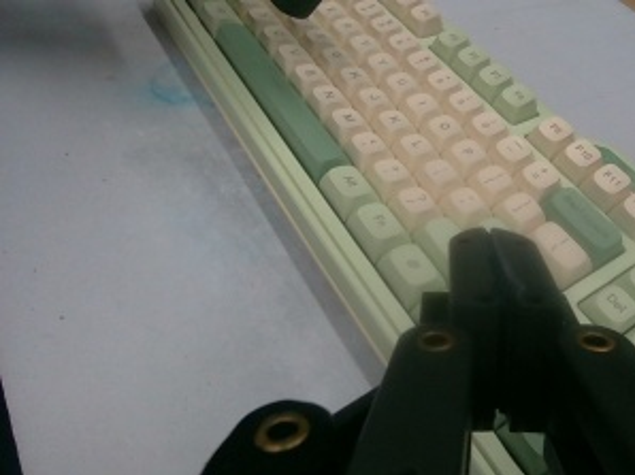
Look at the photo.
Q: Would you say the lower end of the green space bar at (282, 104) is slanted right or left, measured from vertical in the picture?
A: Right
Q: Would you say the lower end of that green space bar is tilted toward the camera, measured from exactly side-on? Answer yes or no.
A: Yes
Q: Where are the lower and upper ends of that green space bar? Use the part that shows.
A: (332, 173) and (224, 23)
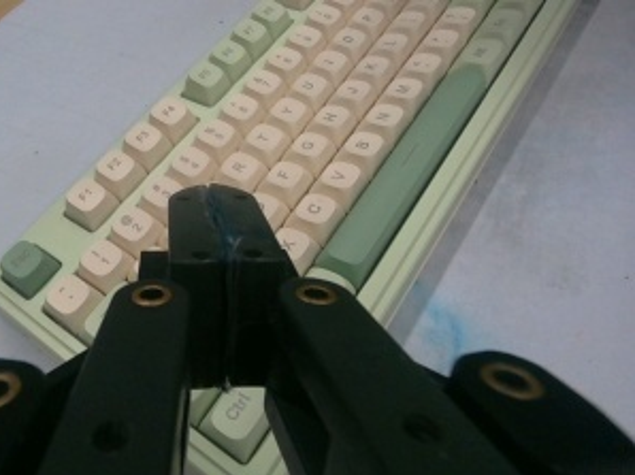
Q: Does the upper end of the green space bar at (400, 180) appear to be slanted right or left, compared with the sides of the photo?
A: Right
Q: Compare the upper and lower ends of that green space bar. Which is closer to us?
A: Lower
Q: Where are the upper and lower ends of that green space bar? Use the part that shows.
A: (475, 66) and (337, 277)
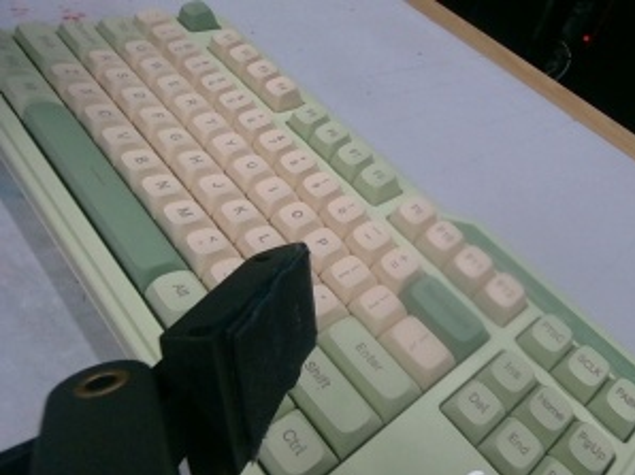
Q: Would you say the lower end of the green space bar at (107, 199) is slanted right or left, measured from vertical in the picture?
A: Right
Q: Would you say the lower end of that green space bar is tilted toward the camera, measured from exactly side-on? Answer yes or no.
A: Yes
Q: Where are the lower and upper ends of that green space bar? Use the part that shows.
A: (165, 281) and (38, 103)
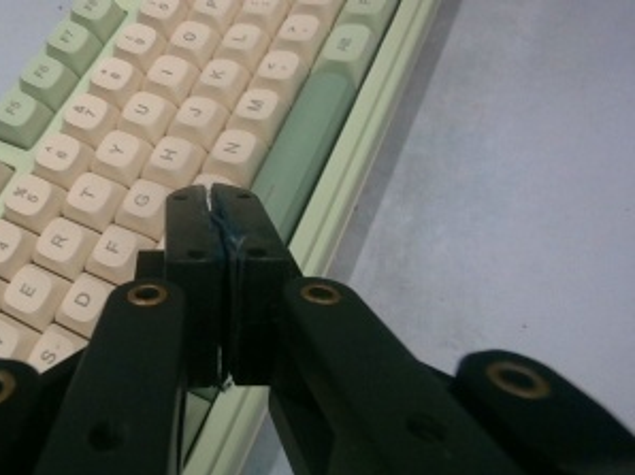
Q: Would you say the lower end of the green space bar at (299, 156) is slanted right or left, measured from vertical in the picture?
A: Left
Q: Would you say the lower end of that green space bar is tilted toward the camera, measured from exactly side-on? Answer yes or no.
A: Yes
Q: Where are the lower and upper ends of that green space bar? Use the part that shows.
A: (266, 231) and (336, 72)
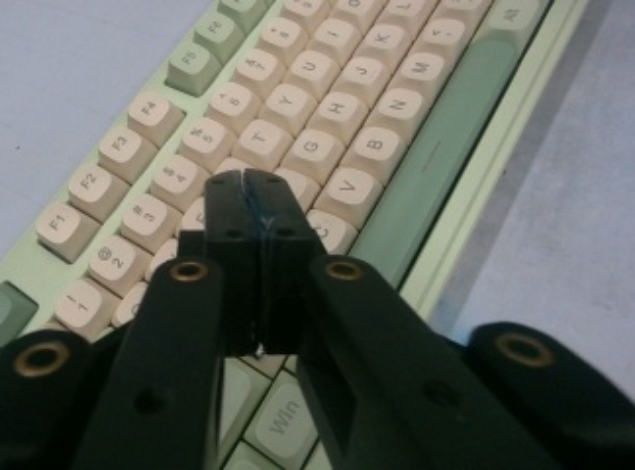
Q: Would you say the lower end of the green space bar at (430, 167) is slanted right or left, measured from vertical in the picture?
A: Left
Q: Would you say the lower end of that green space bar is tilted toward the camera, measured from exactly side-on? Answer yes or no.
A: Yes
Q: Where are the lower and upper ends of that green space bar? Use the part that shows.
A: (369, 272) and (502, 40)
